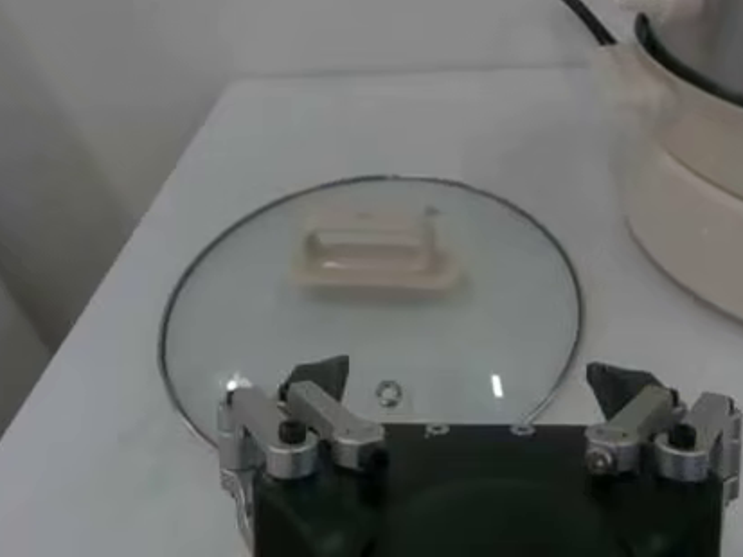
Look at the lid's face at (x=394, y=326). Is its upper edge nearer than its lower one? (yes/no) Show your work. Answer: Normal (right, down, forward): x=-0.11, y=-0.71, z=-0.69
Result: No
